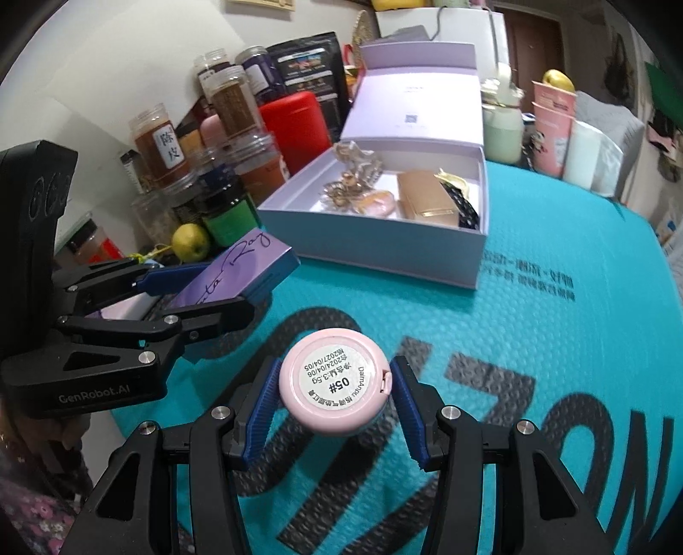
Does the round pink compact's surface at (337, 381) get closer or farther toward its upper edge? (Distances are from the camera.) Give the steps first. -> Normal (right, down, forward): [-0.09, -0.65, -0.75]
Result: Farther
